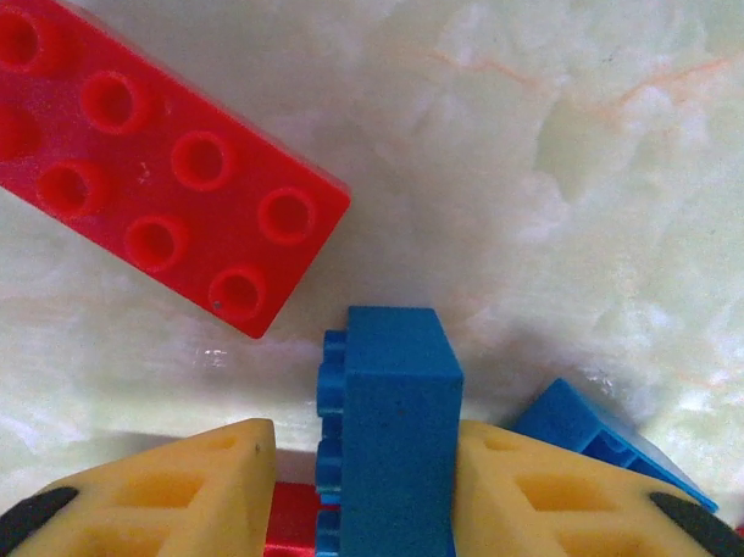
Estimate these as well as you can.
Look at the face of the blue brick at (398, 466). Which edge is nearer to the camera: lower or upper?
The upper edge.
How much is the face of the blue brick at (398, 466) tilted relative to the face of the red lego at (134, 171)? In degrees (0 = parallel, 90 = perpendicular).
3°.
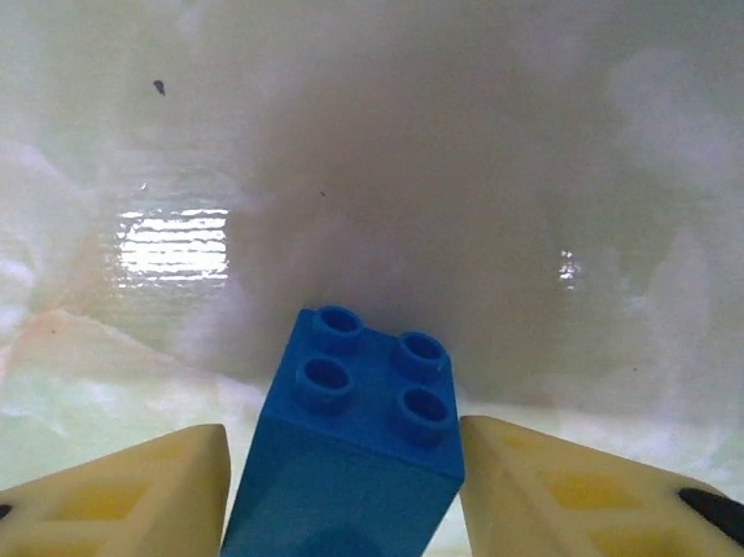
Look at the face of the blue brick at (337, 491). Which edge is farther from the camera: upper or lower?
The lower edge.
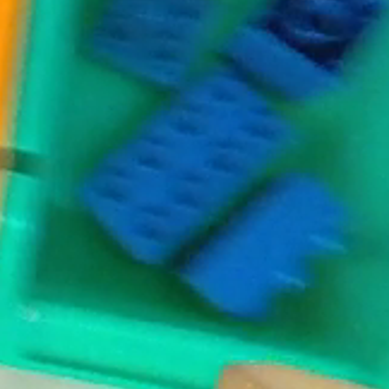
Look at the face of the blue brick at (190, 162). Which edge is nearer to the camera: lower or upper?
The lower edge.
